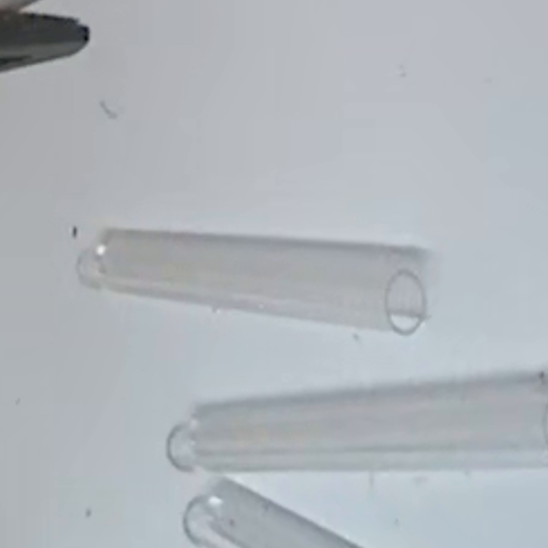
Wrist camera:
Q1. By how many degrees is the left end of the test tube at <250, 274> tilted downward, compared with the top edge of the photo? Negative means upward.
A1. -7

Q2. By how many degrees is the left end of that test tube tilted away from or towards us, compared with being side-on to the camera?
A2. 49 deg away from us

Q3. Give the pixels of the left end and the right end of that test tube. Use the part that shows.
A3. <79, 254> and <426, 295>

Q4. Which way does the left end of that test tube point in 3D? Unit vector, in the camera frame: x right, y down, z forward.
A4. [-0.68, -0.06, 0.73]

